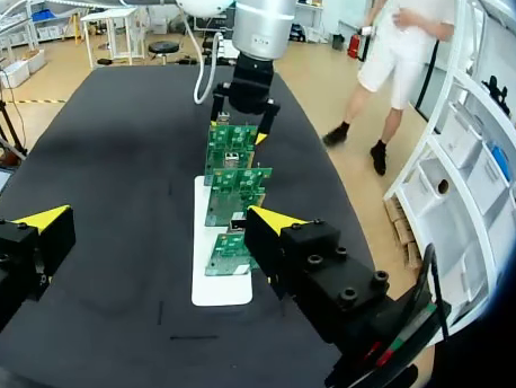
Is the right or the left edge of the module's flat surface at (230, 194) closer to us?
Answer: Left
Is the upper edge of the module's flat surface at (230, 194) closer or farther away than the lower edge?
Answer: Closer
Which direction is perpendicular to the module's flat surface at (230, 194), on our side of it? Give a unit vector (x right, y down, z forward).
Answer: [0.18, 0.79, -0.59]
